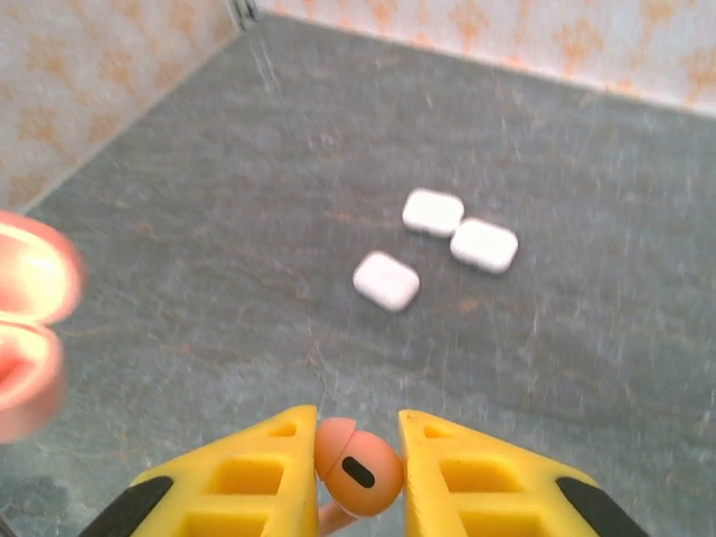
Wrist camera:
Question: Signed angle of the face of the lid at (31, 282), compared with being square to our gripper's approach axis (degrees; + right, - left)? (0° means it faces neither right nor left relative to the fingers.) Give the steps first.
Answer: Normal (right, down, forward): x=0.06, y=0.24, z=-0.97
Fingers: x=0.01, y=-0.44, z=0.90
Result: 4

